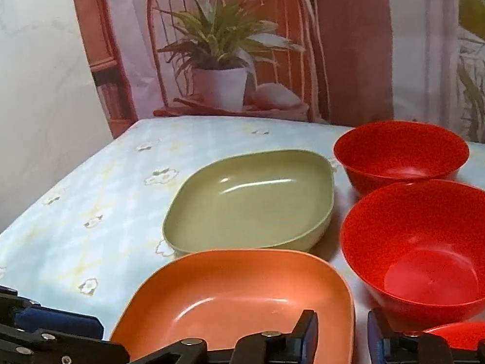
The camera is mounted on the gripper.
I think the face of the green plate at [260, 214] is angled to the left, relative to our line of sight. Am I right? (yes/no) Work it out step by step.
Normal (right, down, forward): (-0.27, -0.79, -0.55)
Result: yes
